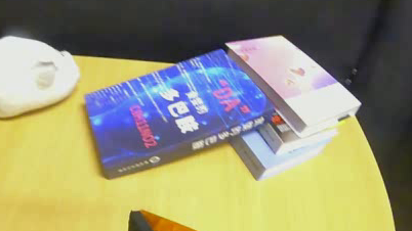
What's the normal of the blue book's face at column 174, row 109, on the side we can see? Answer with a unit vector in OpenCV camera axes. [-0.02, -0.64, -0.77]
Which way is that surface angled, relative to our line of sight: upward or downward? Upward.
